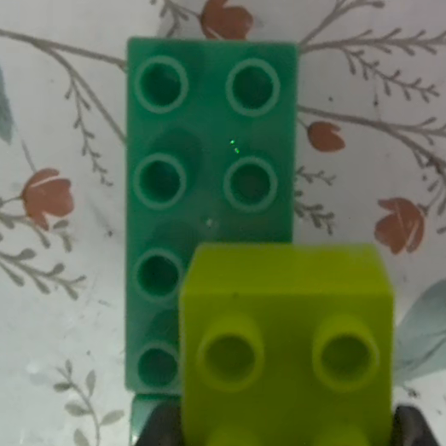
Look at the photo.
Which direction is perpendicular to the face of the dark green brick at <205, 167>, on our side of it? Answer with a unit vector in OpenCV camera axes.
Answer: [-0.12, 0.24, -0.96]
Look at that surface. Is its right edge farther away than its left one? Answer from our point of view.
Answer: No.
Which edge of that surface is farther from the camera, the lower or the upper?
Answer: Lower.
